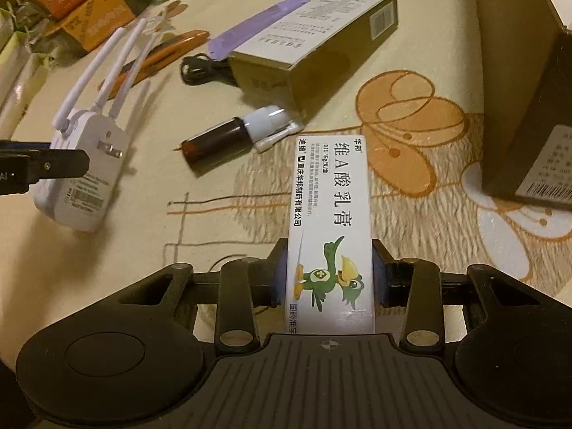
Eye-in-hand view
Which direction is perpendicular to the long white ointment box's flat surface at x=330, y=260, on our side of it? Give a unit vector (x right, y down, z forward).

(-0.14, -0.46, -0.88)

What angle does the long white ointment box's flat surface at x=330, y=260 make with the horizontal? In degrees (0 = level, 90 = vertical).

8°

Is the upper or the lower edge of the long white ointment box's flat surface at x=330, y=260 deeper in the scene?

Upper

